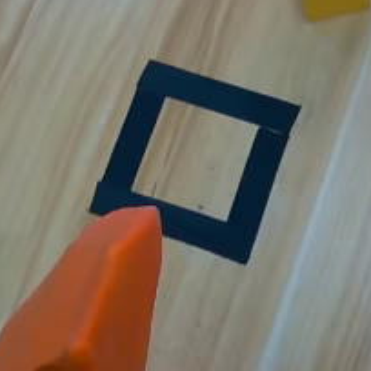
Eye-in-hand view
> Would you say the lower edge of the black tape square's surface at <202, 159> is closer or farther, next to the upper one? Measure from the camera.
closer
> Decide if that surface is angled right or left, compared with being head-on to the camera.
left
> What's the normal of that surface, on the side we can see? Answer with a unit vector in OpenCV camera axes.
[-0.26, -0.20, -0.94]
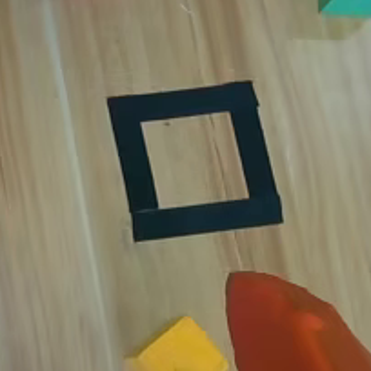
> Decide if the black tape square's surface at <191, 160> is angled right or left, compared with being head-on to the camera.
right
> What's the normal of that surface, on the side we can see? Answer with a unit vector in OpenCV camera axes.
[0.28, -0.28, -0.92]
